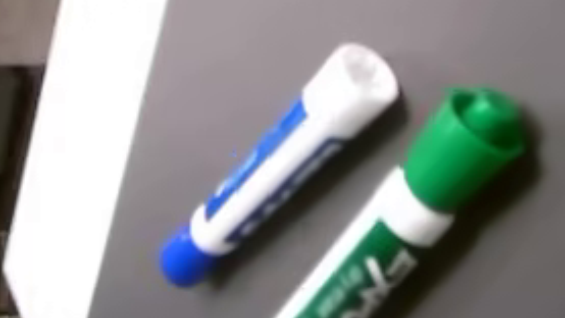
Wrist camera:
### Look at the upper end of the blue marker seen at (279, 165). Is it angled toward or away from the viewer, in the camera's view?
toward

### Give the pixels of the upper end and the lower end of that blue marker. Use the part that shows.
(382, 59) and (169, 278)

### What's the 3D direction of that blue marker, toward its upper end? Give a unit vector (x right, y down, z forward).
(0.50, -0.50, -0.70)

